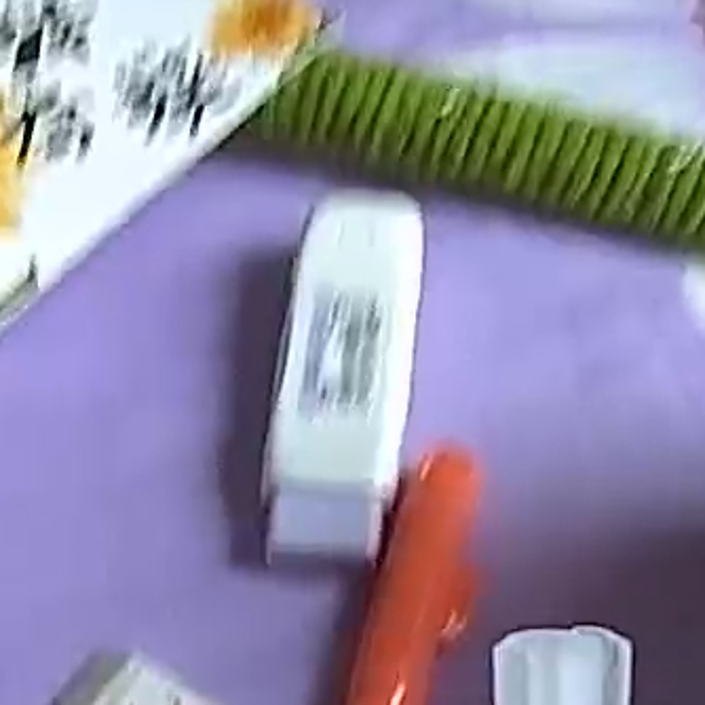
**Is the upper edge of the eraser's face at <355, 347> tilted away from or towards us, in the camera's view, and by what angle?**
away from us by 34 deg

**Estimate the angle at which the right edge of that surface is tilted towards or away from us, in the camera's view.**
0 deg

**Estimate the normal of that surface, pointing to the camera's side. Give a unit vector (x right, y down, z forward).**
x=-0.01, y=-0.55, z=-0.84

